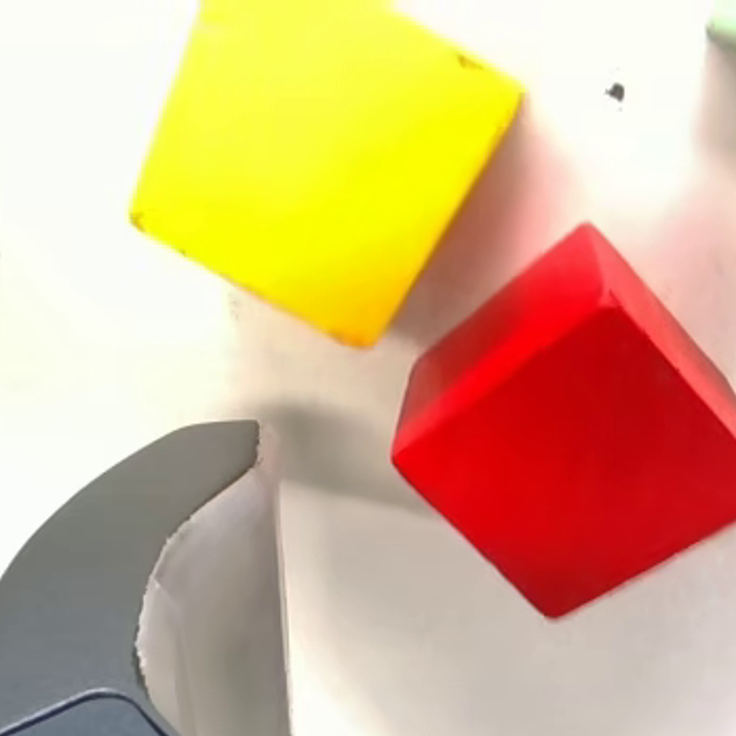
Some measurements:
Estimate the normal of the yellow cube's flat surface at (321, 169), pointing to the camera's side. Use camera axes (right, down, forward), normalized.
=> (-0.09, 0.36, -0.93)
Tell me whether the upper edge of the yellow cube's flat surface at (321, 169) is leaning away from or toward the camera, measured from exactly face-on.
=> toward
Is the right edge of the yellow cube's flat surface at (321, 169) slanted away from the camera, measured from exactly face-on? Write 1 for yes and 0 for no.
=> 0
